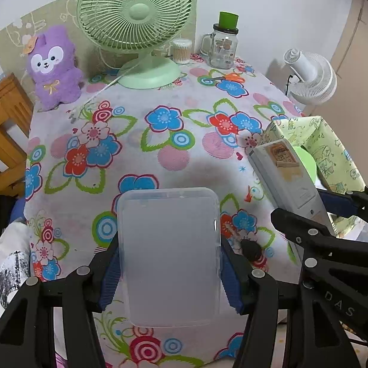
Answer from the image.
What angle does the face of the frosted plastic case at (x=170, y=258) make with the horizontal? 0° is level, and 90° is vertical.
13°
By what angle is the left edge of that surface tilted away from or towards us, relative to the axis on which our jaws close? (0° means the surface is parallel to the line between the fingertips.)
0°
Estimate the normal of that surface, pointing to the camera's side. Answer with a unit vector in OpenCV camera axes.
(0.09, -0.22, -0.97)
